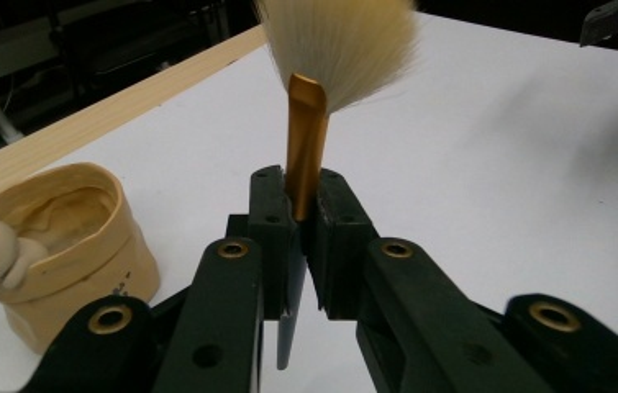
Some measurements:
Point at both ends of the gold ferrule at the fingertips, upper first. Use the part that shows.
(x=313, y=75) and (x=297, y=220)
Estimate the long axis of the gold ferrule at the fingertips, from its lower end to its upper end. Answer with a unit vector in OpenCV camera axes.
x=0.10, y=-0.81, z=-0.58
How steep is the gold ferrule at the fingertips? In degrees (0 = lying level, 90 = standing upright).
79°.
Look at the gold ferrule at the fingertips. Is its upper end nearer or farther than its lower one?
Nearer.
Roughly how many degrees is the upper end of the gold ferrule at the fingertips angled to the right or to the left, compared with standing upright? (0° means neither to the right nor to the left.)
3° right.
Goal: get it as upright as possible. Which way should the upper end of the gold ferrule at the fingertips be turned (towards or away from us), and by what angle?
Turn it 10° towards us.
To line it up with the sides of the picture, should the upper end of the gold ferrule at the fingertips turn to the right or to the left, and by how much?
Turn it 6° left.
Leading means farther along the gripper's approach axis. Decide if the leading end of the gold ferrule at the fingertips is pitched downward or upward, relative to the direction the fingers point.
Down.
